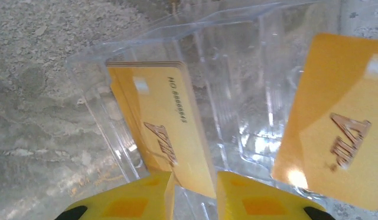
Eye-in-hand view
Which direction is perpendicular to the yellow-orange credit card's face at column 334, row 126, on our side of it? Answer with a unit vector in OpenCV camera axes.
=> (-0.48, 0.37, -0.80)
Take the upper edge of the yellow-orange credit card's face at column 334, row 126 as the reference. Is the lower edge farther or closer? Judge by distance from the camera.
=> Farther
